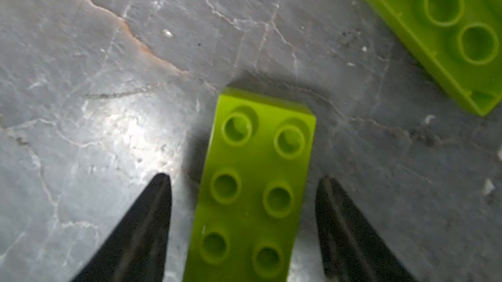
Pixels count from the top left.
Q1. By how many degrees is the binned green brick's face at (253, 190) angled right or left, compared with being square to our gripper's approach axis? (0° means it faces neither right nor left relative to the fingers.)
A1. 2 degrees left.

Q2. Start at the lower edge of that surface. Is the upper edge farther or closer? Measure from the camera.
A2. Closer.

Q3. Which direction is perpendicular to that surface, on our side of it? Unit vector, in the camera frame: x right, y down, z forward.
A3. [-0.01, 0.26, -0.97]

